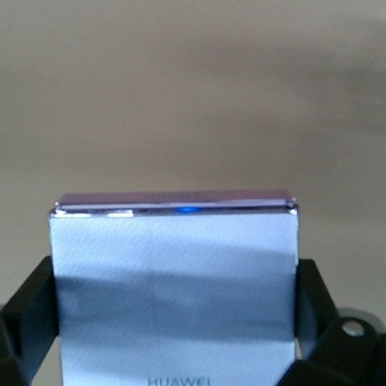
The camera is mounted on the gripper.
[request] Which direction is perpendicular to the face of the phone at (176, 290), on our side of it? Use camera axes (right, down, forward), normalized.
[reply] (-0.07, 0.34, -0.94)
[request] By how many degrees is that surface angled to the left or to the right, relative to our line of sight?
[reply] to the left by 6 deg
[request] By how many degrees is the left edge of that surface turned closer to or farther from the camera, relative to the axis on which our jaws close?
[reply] farther from the camera by 2 deg
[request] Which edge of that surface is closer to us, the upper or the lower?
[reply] the upper edge
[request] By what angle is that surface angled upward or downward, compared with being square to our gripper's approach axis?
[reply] downward by 3 deg
